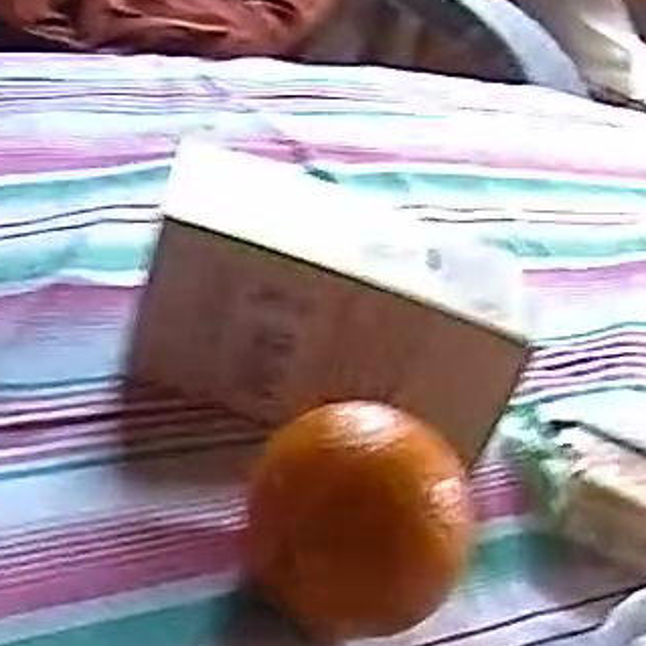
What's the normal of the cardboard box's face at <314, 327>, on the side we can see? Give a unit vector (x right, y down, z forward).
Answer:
x=-0.05, y=0.44, z=-0.89
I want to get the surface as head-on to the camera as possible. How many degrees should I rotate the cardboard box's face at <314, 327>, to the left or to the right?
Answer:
turn it right by 4 deg
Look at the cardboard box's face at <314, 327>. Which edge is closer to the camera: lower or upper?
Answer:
upper
